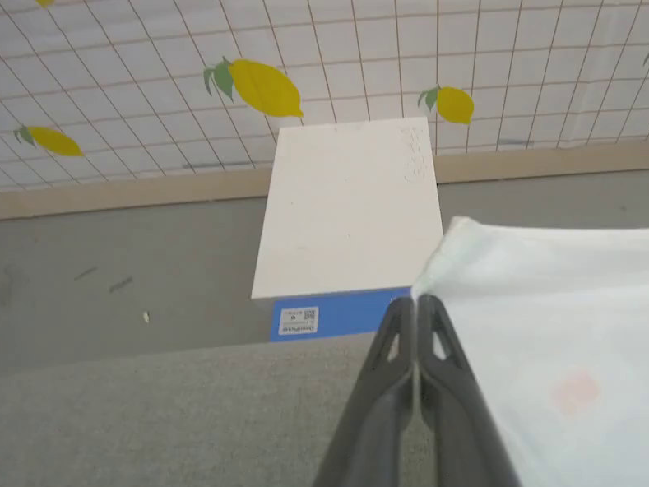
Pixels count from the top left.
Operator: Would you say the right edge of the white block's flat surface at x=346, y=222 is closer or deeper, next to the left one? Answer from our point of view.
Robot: closer
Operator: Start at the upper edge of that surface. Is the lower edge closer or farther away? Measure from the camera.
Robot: closer
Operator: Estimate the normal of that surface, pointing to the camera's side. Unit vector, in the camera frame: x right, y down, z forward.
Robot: x=-0.22, y=-0.59, z=-0.78
